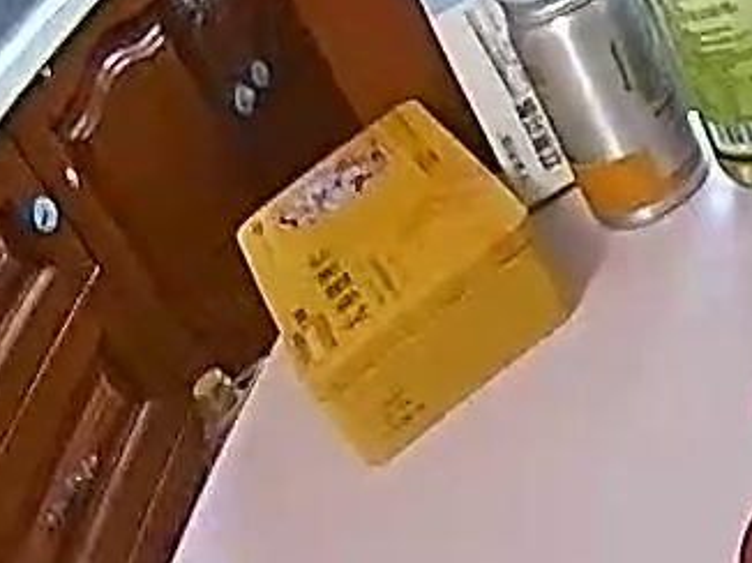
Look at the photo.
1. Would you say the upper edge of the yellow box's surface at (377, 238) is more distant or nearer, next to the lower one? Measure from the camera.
More distant
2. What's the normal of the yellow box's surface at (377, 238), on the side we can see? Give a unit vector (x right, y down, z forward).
(-0.51, -0.73, -0.45)
